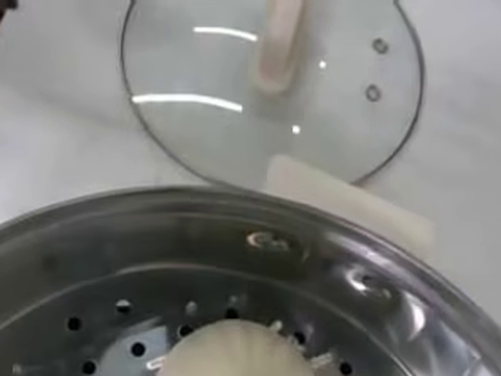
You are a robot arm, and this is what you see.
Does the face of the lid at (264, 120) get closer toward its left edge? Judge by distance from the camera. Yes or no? yes
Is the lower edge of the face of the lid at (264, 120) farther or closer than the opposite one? closer
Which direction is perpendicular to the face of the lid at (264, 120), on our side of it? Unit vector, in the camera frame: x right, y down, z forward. (0.16, -0.46, -0.87)
